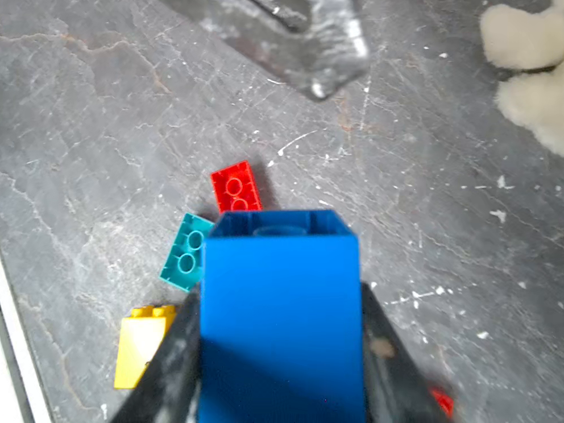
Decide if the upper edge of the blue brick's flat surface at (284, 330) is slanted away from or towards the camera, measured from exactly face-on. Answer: towards
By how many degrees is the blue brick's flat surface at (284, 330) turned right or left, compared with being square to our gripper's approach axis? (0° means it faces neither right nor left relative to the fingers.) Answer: left by 1°
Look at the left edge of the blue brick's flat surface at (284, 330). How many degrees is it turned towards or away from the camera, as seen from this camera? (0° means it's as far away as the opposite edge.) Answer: away by 1°
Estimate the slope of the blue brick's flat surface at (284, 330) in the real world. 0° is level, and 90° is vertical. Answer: 18°
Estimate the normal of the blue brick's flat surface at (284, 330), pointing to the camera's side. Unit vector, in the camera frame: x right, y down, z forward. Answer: x=-0.03, y=0.21, z=-0.98
